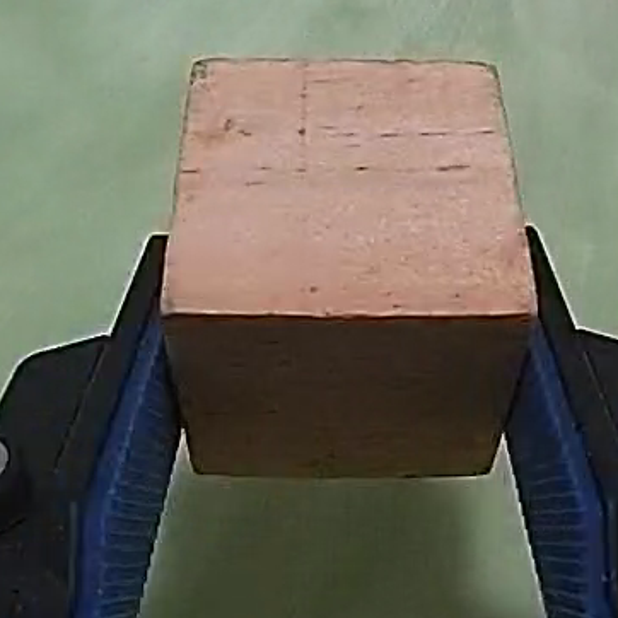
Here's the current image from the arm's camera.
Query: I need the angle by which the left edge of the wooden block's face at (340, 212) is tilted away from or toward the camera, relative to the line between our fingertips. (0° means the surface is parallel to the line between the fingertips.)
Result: away by 4 deg
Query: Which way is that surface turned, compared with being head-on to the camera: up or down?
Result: up
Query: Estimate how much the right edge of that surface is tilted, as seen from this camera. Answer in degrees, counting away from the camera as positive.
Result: -4
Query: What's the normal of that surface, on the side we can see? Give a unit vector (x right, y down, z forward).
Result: [-0.08, -0.55, -0.83]
